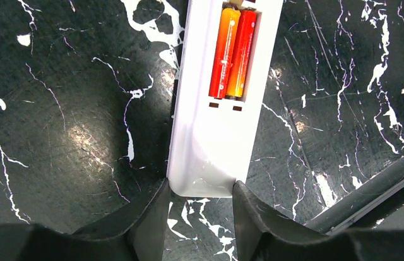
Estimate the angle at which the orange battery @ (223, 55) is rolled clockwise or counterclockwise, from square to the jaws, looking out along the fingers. clockwise by 11°
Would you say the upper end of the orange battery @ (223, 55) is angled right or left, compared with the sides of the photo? right
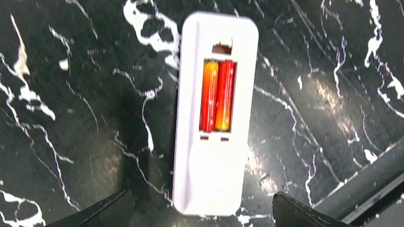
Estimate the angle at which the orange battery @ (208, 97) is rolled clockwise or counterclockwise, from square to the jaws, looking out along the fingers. clockwise by 4°
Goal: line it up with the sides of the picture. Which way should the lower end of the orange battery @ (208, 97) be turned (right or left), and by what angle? turn it right by 4°
